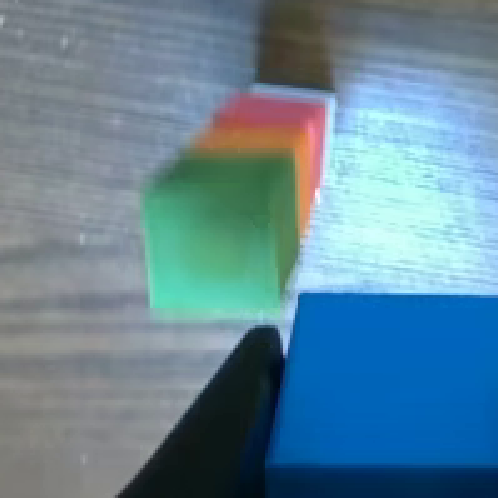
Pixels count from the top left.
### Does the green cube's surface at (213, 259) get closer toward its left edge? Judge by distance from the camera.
nope

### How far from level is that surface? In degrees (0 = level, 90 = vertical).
2°

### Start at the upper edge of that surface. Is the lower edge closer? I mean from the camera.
nope

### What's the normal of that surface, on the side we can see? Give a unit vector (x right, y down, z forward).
x=-0.20, y=0.33, z=-0.92

